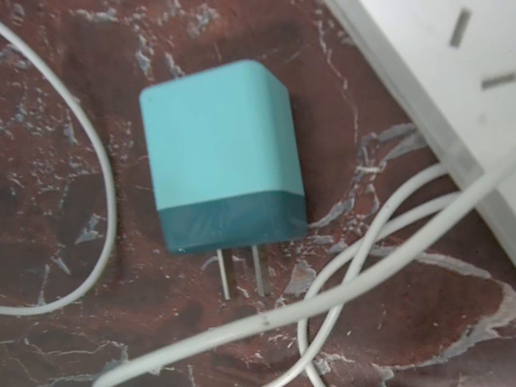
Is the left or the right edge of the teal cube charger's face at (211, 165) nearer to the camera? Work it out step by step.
Normal (right, down, forward): [-0.45, -0.08, -0.89]
Result: Right

